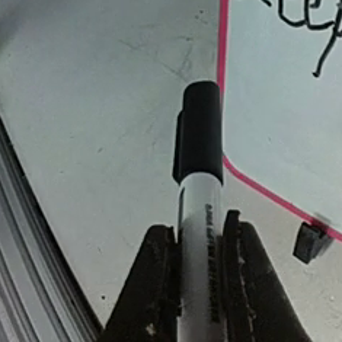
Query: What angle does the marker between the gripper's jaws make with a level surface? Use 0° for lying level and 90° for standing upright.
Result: 33 deg
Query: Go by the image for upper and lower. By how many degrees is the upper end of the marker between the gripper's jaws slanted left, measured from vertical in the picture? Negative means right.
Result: -1
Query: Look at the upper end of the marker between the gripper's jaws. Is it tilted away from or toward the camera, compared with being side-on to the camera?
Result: away
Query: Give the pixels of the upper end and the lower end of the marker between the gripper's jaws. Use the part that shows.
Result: 202,82 and 200,341
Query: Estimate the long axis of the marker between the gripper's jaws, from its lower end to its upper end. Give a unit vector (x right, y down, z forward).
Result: x=0.06, y=-0.59, z=0.80
